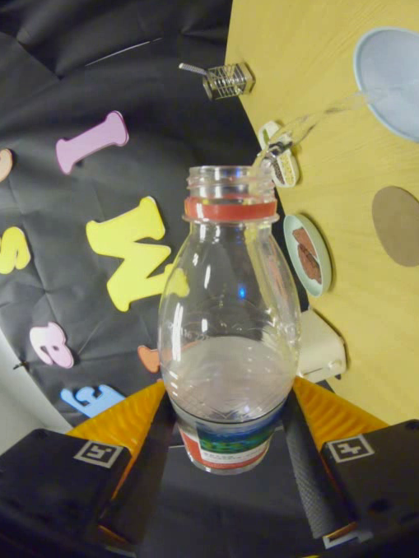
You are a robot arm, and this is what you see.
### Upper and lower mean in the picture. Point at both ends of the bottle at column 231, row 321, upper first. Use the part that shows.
column 226, row 165 and column 234, row 473

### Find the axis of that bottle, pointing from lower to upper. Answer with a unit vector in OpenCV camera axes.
(-0.04, -0.99, -0.13)

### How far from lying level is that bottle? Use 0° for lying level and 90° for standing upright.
14 deg.

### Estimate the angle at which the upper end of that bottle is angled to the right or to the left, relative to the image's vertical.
To the left by 2 deg.

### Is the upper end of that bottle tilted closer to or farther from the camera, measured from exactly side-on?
Closer to the camera.

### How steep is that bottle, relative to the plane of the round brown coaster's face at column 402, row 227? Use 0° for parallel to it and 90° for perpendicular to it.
13 deg.

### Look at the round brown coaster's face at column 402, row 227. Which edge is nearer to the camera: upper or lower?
The upper edge.

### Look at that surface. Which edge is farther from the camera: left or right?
The left edge.

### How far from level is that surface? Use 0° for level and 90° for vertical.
1 deg.

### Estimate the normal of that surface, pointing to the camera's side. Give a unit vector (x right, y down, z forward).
(-0.97, 0.25, 0.06)

